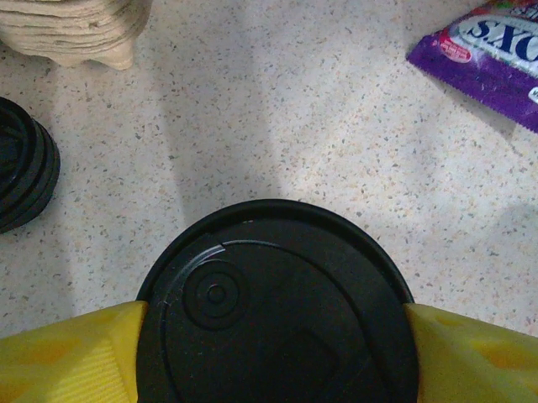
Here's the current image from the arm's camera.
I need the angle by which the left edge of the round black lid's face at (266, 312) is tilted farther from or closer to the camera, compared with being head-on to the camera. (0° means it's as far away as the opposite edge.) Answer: 4 degrees farther from the camera
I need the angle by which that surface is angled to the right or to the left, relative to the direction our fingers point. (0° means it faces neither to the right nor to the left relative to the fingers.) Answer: 4 degrees to the left
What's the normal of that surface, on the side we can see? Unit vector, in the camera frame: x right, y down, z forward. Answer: (-0.06, -0.28, -0.96)
